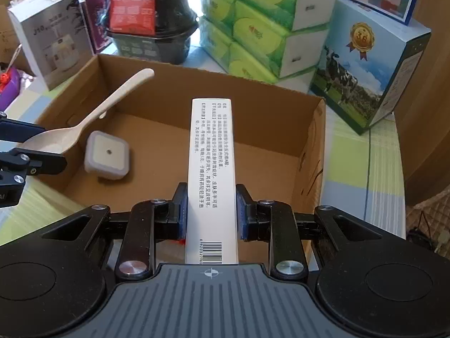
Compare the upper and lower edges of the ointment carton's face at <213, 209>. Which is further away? upper
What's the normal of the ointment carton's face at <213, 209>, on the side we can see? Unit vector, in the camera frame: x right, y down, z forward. (0.03, -0.40, -0.92)
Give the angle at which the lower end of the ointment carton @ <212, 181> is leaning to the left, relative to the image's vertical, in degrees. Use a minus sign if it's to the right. 0
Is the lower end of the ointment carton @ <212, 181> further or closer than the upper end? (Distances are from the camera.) closer
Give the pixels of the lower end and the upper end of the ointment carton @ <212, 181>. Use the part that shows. <212, 264> and <211, 98>
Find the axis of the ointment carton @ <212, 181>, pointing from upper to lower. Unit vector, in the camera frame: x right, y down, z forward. (0.03, 0.91, -0.41)
